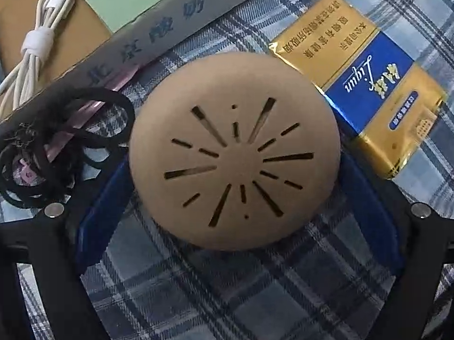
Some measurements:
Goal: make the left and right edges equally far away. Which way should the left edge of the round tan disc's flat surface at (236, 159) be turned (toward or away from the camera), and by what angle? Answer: Turn it away from the camera by 5 degrees
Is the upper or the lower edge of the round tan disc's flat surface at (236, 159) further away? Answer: Lower
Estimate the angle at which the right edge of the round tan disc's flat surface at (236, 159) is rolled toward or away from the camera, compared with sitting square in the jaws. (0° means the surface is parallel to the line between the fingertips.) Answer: Away by 5 degrees
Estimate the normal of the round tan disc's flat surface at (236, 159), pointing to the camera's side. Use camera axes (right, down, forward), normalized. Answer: [0.06, 0.27, -0.96]
